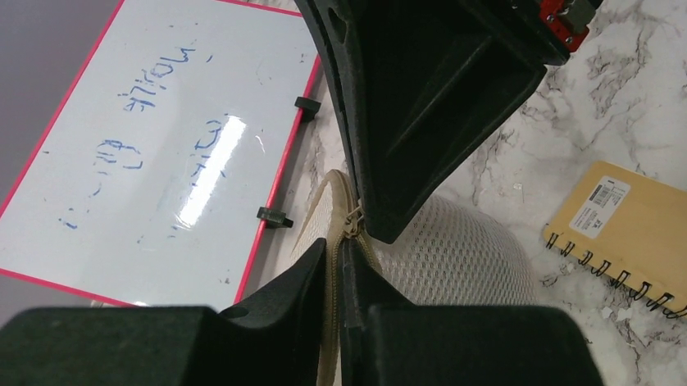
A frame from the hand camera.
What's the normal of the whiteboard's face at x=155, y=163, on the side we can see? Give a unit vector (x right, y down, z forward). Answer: [-0.02, -0.32, -0.95]
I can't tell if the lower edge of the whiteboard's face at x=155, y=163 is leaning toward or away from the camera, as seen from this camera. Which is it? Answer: Toward the camera
